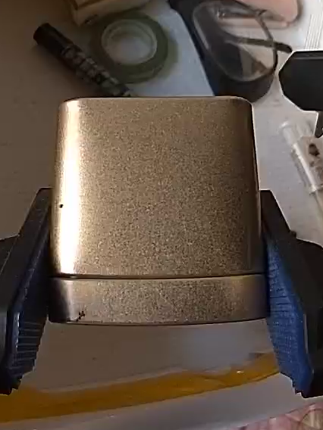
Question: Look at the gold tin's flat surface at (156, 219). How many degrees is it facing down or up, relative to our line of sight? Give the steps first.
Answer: Normal (right, down, forward): x=0.06, y=-0.17, z=-0.98
Result: Up by 9 deg.

